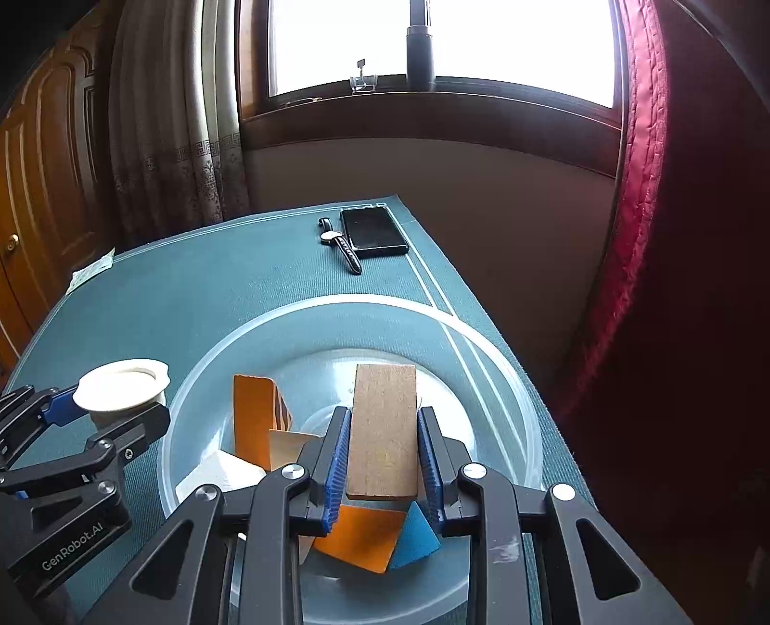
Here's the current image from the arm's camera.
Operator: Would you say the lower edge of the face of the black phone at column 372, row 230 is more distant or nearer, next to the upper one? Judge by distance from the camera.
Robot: nearer
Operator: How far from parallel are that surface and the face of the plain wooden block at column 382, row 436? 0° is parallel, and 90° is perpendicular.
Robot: 4°
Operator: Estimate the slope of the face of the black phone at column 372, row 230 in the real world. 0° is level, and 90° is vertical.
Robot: 1°
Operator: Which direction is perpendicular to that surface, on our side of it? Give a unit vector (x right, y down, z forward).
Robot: x=0.01, y=-0.78, z=-0.62
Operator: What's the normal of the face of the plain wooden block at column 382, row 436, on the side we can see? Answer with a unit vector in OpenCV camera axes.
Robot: x=0.02, y=-0.73, z=-0.68
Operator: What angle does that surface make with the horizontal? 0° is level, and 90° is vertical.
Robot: 5°
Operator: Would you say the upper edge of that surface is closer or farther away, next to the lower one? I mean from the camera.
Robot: farther away
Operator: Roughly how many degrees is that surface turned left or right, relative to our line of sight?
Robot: right by 1°
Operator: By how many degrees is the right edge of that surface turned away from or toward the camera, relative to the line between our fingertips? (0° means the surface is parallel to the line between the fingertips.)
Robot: away from the camera by 1°
